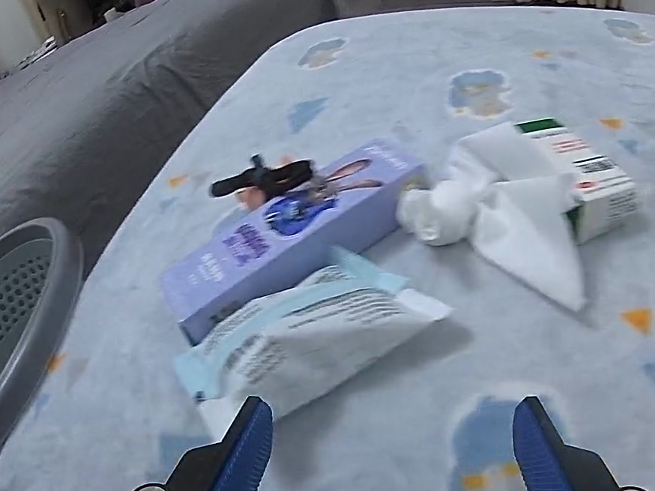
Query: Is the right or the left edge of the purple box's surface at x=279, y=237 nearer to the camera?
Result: The right edge.
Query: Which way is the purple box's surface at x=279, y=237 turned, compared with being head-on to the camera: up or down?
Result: Up.
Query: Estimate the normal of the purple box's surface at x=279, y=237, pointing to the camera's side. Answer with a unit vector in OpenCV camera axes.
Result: [-0.27, -0.69, -0.67]
